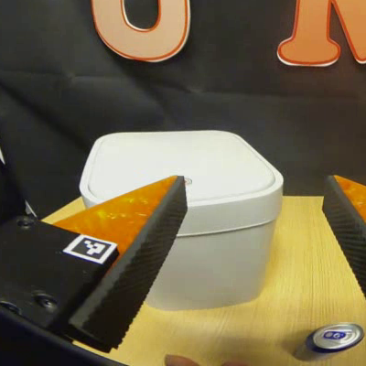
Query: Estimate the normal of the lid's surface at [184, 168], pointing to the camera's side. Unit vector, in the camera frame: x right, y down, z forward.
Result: (-0.08, -0.83, -0.55)
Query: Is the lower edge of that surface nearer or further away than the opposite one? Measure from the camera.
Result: nearer
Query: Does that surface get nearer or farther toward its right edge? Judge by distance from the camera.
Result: nearer
